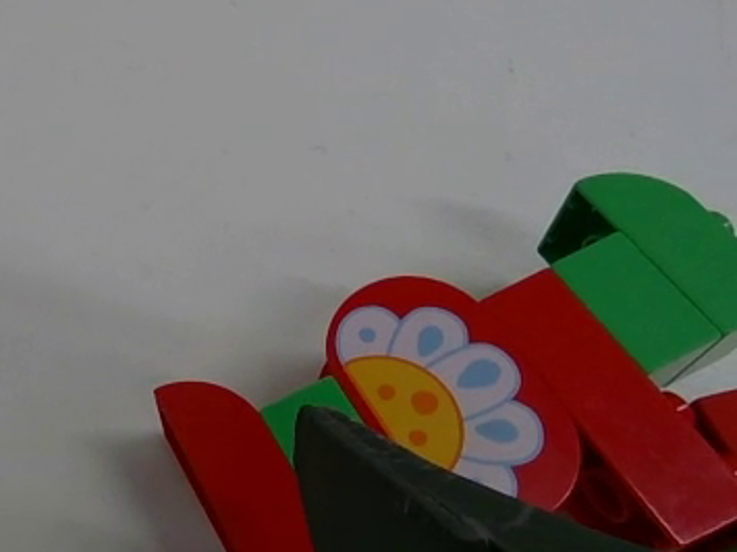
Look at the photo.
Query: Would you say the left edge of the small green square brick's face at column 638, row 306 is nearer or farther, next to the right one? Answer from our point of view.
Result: nearer
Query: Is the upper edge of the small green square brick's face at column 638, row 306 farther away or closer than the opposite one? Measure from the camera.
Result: farther away
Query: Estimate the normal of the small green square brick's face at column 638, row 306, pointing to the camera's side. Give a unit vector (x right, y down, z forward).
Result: [0.12, -0.50, -0.86]
